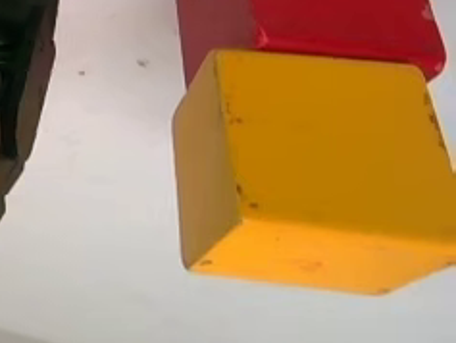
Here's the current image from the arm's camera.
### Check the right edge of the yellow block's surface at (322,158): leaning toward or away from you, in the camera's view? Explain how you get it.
Normal (right, down, forward): [0.31, -0.35, -0.89]
Result: away from me

